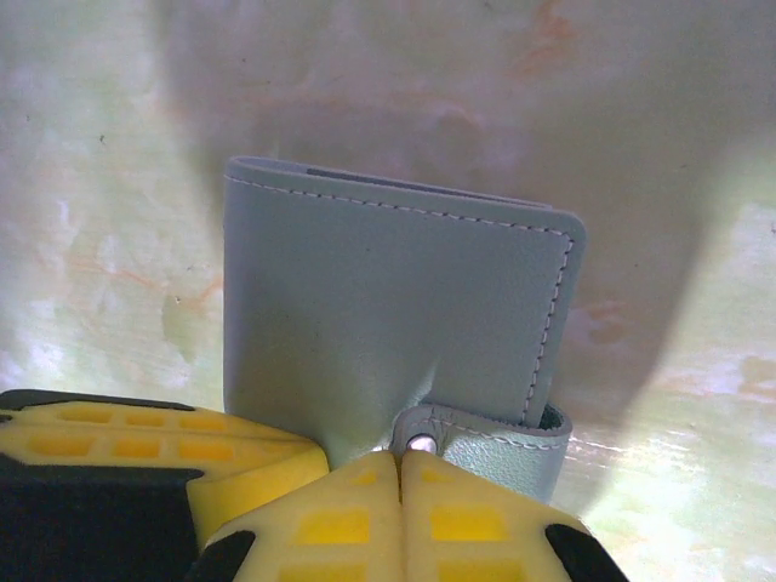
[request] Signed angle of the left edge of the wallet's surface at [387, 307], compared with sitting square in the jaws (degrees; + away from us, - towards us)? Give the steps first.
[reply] Normal (right, down, forward): [-0.34, 0.24, -0.91]
Line between the fingertips: [1.00, -0.03, -0.02]
Result: 19
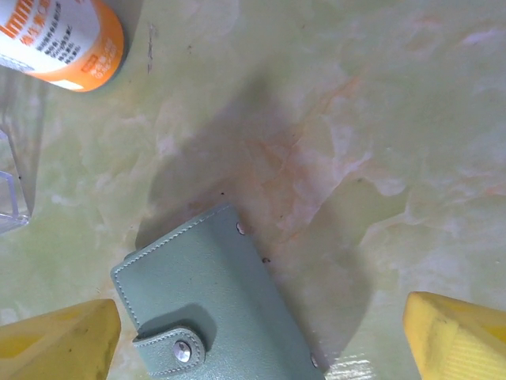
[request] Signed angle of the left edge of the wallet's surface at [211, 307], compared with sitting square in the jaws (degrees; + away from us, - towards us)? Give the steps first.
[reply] Normal (right, down, forward): [-0.18, -0.01, -0.98]
Line between the fingertips: [1.00, -0.03, -0.02]
Result: 9
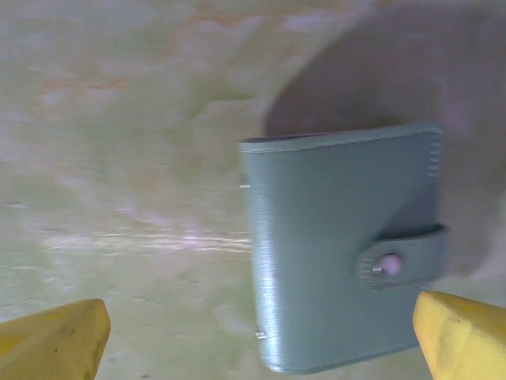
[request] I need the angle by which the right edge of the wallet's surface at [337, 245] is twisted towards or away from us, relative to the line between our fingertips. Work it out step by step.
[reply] Normal (right, down, forward): [0.08, 0.30, -0.95]
Line between the fingertips: [1.00, -0.03, -0.02]
Result: away by 5 degrees
